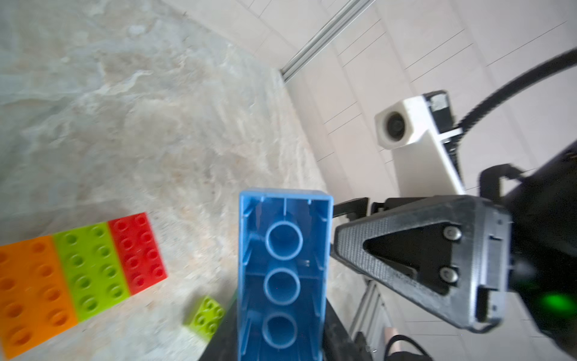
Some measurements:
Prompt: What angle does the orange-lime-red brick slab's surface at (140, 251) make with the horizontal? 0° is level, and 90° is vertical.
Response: 4 degrees

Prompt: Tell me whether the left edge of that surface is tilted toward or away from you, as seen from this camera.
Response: toward

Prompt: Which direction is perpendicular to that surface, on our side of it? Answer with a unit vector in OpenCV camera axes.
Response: x=0.79, y=-0.33, z=-0.52

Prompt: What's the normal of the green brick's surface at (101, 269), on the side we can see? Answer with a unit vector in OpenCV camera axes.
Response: x=0.83, y=-0.34, z=-0.45

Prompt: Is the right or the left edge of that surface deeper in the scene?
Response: right

